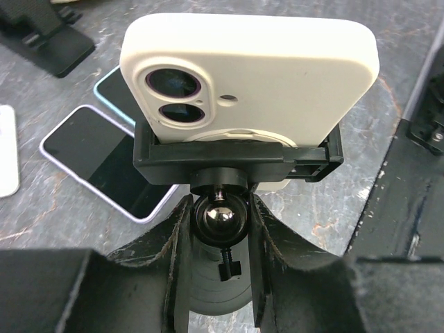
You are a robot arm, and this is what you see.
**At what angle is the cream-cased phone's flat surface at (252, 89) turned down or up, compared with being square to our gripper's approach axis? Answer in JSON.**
{"direction": "down", "degrees": 19}

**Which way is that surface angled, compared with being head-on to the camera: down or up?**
Down

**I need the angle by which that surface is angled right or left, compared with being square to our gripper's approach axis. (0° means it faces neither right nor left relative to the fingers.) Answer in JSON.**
{"direction": "left", "degrees": 1}

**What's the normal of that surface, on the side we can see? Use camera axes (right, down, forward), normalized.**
[-0.02, 0.94, -0.35]

